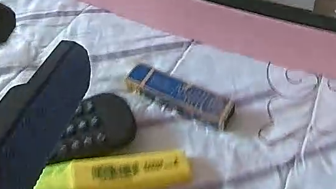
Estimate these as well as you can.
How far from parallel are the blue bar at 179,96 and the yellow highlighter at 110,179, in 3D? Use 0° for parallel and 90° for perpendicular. 45°
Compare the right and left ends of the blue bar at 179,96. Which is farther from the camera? Left
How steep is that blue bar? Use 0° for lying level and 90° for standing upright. 1°
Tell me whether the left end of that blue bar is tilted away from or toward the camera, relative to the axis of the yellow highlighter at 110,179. Away
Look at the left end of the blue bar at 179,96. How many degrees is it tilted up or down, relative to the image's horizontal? 25° up
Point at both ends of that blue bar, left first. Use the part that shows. 129,72 and 231,118
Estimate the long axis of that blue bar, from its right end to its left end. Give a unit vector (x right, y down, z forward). [-0.84, -0.40, 0.36]
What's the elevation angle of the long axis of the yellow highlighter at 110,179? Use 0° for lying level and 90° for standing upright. 3°
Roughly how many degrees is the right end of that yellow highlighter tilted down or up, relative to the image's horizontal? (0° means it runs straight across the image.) 9° up
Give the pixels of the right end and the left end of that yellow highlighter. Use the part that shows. 193,163 and 27,188
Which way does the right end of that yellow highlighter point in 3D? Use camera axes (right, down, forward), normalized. [0.97, -0.21, 0.09]
